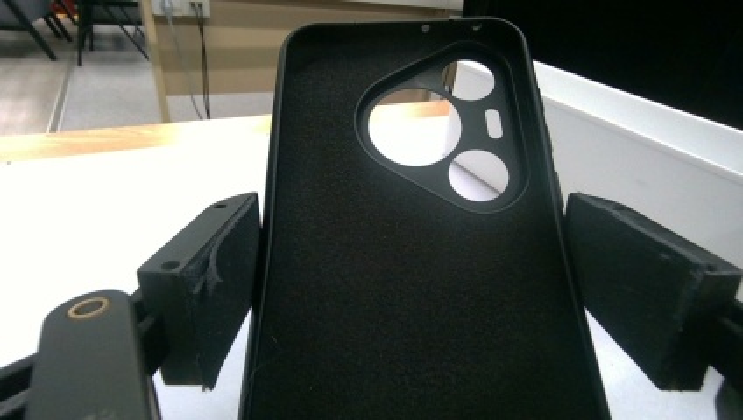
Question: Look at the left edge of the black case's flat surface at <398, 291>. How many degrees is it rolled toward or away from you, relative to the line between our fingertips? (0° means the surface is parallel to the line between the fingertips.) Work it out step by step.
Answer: Normal (right, down, forward): x=0.00, y=-0.42, z=-0.91
Line between the fingertips: x=1.00, y=0.01, z=0.00
Result: 0 degrees

